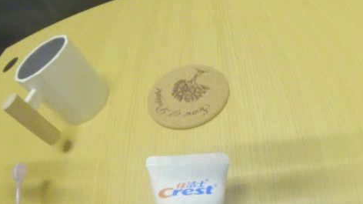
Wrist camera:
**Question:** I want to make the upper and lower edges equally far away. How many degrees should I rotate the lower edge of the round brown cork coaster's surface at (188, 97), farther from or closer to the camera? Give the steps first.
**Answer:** Normal (right, down, forward): (-0.28, -0.60, -0.75)
Result: Turn it farther from the camera by 40 deg.

